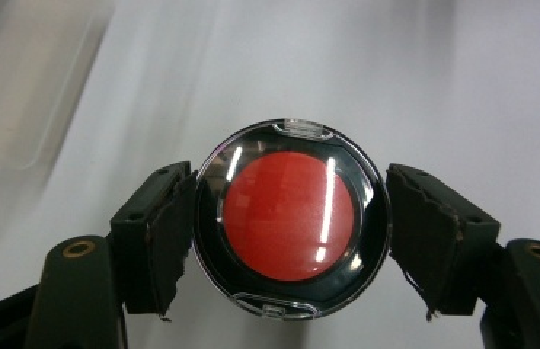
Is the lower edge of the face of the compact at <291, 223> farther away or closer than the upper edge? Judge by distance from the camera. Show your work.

Normal (right, down, forward): (0.05, -0.30, -0.95)
Result: Closer

